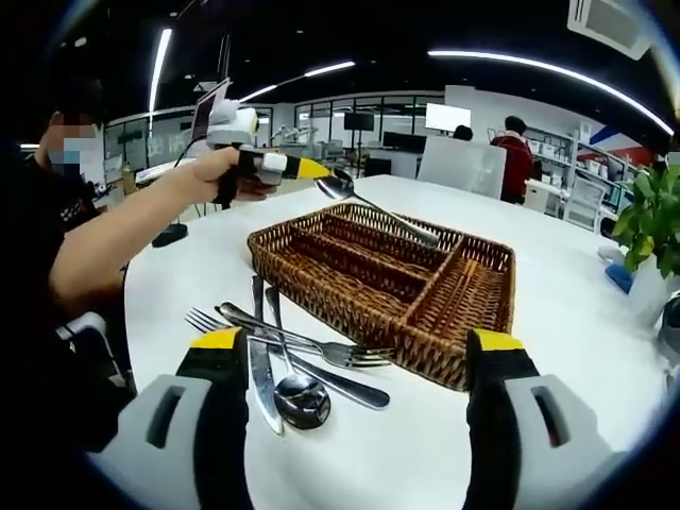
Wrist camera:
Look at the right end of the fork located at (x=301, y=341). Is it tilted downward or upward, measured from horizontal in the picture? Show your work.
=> Ends: right (x=390, y=364); left (x=216, y=306)
Result: Down
